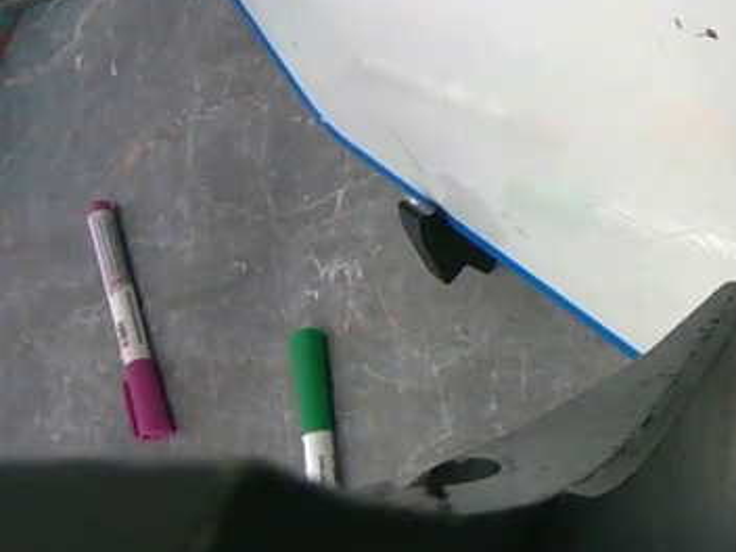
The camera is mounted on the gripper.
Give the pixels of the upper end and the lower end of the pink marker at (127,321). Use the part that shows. (98,201) and (155,440)
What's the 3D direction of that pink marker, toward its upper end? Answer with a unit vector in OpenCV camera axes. (-0.28, -0.80, 0.53)
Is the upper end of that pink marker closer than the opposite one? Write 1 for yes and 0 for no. 0
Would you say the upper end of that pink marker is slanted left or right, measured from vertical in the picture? Left.
